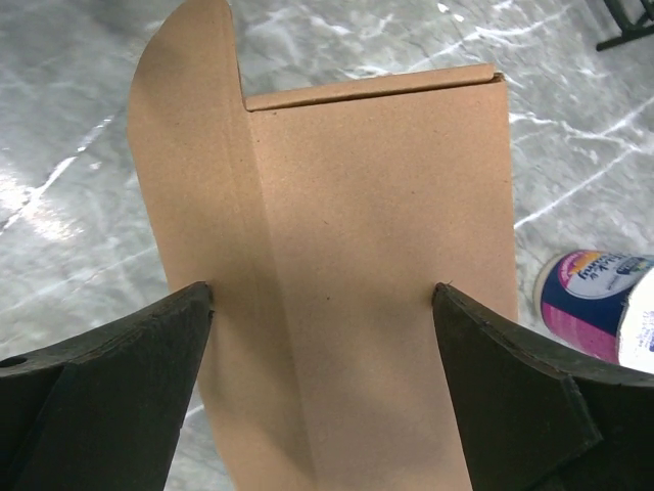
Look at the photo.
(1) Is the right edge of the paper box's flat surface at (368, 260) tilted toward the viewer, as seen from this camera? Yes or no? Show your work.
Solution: Normal (right, down, forward): (0.17, 0.20, -0.96)
Result: no
